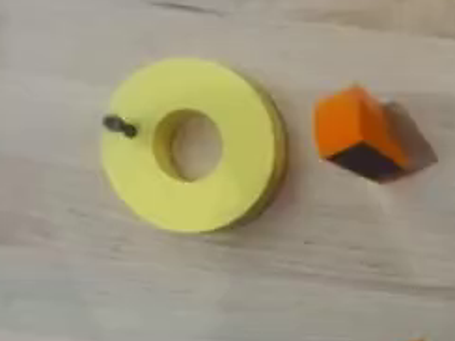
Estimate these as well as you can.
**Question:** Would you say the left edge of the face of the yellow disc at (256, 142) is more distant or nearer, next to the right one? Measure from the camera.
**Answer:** more distant

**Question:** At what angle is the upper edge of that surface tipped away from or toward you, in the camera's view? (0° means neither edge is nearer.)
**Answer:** away by 9°

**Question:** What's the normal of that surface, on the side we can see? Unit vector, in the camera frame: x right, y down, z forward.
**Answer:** x=-0.44, y=-0.10, z=-0.89

